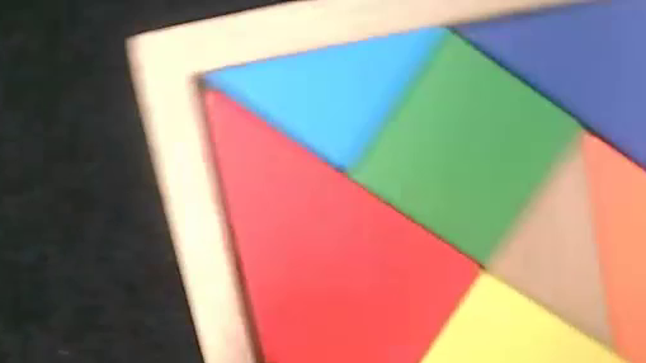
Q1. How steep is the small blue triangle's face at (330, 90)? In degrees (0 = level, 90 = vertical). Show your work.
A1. Normal (right, down, forward): [0.09, -0.08, -0.99]
Up: [0.07, -0.08, -0.99]
Result: 1 deg

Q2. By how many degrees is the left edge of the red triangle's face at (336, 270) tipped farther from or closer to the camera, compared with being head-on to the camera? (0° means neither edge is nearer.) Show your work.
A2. Normal (right, down, forward): [0.08, -0.07, -0.99]
Result: closer by 6 deg

